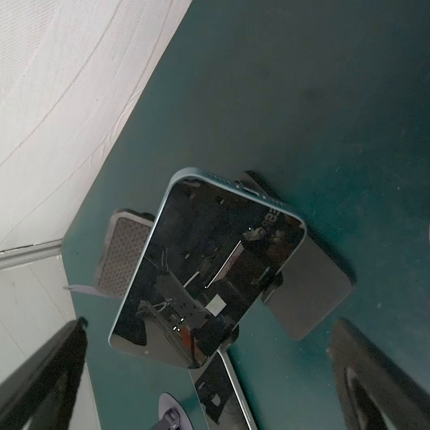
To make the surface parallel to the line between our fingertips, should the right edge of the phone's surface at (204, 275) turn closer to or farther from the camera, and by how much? turn it farther from the camera by 2 degrees
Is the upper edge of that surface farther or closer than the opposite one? closer
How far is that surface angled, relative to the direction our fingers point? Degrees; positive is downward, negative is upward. 5
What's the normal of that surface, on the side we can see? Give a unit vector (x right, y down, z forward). [0.00, 0.62, -0.78]
